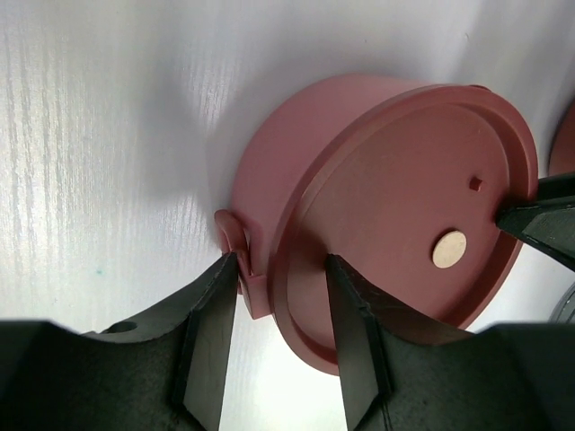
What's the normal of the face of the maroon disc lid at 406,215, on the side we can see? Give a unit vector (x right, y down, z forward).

(0.39, 0.38, -0.84)

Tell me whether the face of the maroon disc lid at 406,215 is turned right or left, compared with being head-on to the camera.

right

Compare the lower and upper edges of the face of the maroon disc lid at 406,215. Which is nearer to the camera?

the upper edge

